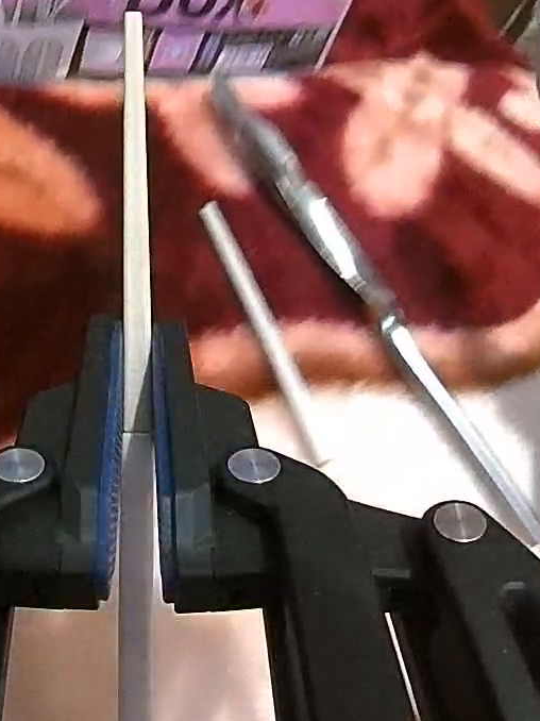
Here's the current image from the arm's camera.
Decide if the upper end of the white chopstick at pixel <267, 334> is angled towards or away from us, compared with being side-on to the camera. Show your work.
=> Ends: upper <206, 203>; lower <327, 464>
Axis, lower to upper (right, down, forward): (-0.41, -0.89, 0.22)
Result: Away.
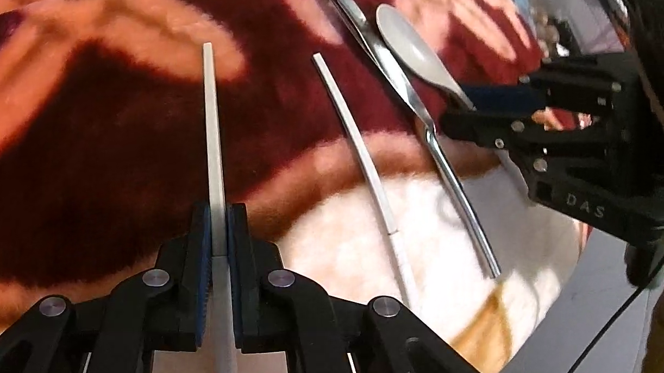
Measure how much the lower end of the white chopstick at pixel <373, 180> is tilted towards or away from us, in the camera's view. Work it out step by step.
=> Ends: lower <416, 311>; upper <316, 53>
Axis, upper to lower (right, down, forward): (0.38, 0.93, 0.01)
Result: 3° away.
